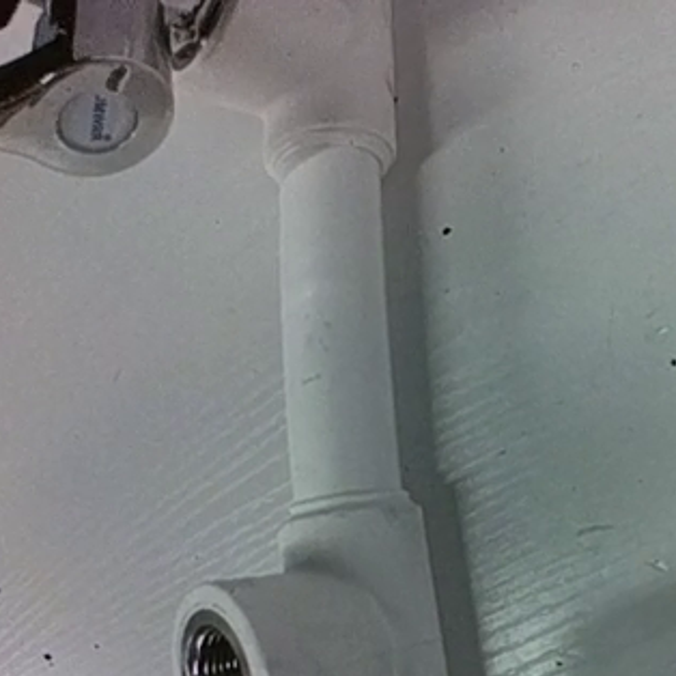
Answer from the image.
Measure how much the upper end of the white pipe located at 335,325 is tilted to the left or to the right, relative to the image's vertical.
Left by 3 deg.

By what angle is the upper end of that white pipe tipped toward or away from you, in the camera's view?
Away by 22 deg.

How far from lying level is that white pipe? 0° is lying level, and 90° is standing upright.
2 deg.

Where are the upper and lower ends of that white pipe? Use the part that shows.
332,147 and 348,501

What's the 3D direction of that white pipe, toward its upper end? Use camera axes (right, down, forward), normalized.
(-0.06, -0.94, 0.33)

